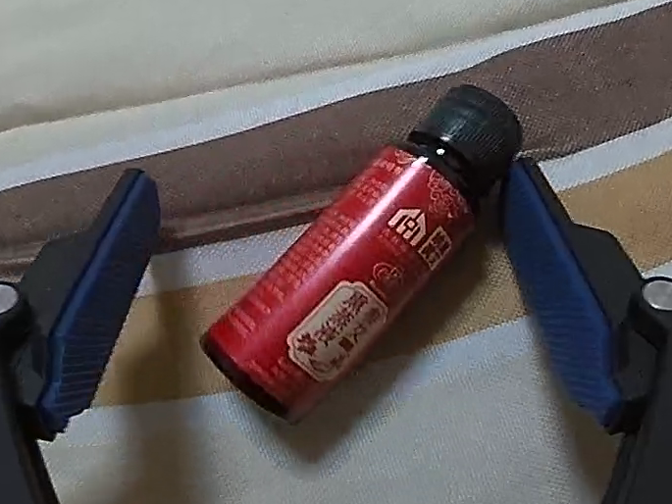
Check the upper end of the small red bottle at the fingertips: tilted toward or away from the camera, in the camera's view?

away from the camera

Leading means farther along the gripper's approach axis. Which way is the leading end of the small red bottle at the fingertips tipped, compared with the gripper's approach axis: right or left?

right

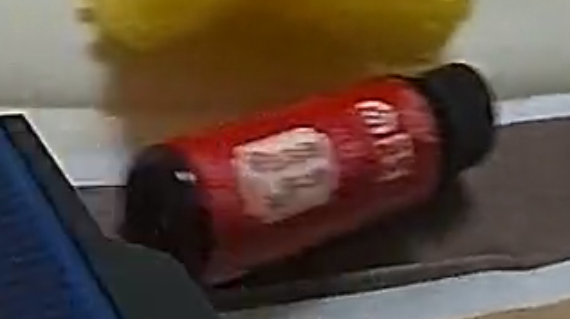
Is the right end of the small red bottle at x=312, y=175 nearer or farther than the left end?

farther

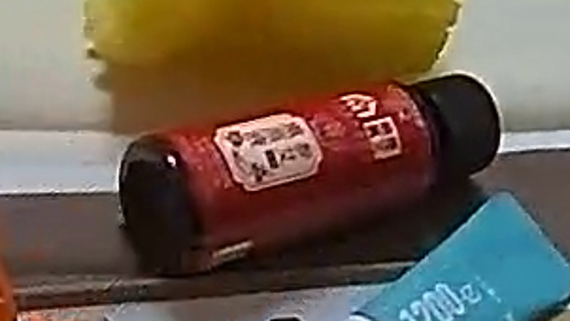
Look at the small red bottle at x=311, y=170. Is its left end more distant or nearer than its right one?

nearer

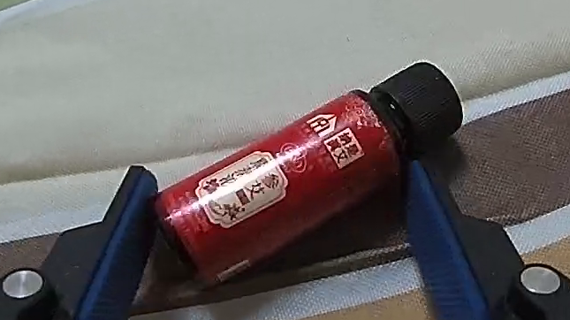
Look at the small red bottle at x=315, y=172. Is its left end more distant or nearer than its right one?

nearer

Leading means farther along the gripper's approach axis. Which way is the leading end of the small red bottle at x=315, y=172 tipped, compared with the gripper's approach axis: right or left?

right

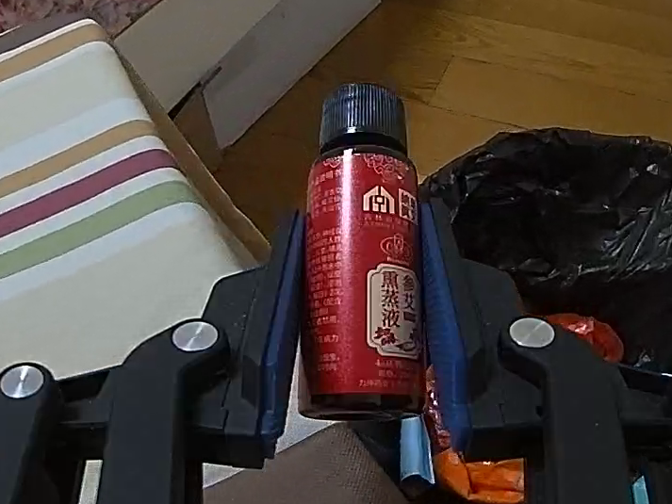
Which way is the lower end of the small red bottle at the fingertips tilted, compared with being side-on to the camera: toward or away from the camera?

toward the camera

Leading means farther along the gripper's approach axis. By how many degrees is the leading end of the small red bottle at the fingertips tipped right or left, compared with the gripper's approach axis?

0°

